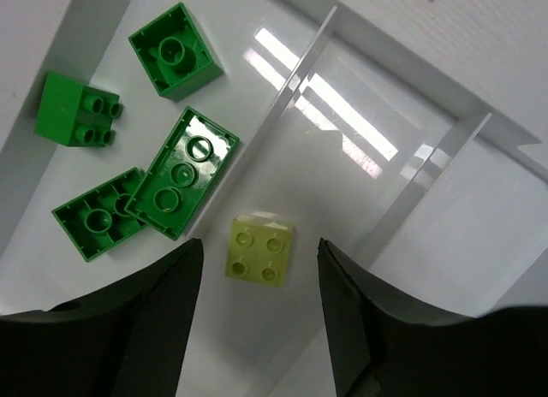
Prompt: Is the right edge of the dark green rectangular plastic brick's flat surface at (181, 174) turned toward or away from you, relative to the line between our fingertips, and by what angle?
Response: 0°.

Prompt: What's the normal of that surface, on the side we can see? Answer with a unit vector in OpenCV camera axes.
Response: (0.00, 0.05, -1.00)

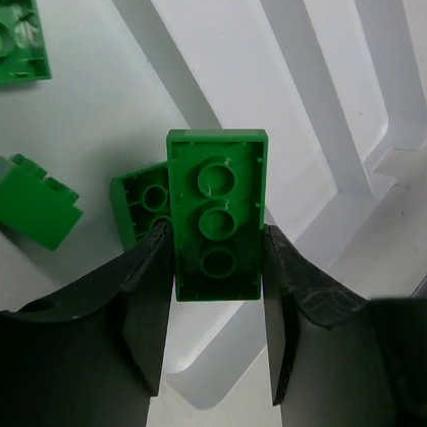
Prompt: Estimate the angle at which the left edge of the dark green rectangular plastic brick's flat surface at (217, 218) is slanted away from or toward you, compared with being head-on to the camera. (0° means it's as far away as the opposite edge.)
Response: Toward me by 3°.

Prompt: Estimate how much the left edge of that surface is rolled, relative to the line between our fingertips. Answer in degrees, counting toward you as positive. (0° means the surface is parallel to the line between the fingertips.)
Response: 5

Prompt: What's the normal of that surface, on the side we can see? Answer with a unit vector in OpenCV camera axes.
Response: (0.04, 0.41, -0.91)

